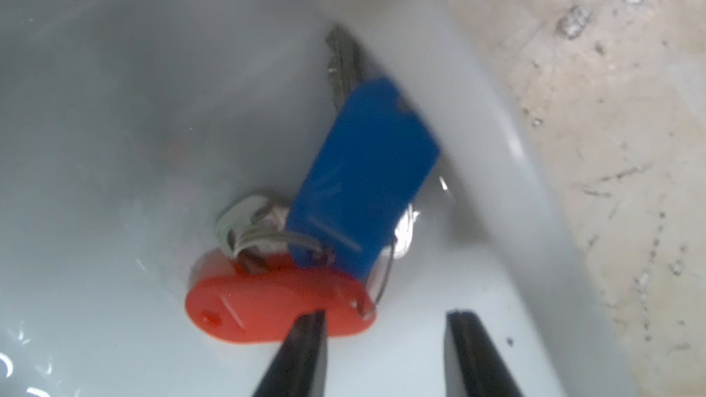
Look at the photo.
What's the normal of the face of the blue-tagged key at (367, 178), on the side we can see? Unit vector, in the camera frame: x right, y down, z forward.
(-0.15, 0.42, -0.89)
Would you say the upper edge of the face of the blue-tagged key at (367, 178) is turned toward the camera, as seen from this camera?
Yes
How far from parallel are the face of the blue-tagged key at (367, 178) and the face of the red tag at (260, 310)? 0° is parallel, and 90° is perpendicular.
14°
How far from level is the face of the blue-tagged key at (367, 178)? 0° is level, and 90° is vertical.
8°
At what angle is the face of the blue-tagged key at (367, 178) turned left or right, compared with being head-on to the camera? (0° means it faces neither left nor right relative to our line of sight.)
7° left
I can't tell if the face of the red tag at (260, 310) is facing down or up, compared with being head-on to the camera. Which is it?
Down
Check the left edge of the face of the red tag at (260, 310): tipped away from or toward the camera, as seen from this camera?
Away
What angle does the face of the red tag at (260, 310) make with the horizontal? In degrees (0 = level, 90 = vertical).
7°
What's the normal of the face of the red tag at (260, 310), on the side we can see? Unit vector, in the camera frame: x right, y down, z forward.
(-0.22, 0.61, -0.76)
